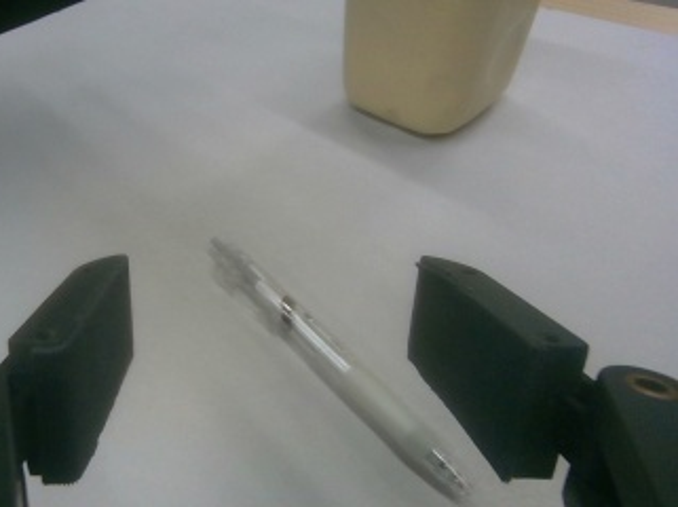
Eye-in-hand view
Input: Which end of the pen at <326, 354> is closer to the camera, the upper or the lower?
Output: lower
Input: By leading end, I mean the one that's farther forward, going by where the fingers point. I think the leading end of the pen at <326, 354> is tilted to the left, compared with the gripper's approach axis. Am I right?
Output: yep
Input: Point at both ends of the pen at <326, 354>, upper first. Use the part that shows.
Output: <213, 238> and <465, 495>
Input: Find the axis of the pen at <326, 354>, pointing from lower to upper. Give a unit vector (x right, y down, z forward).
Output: (-0.68, -0.56, 0.47)
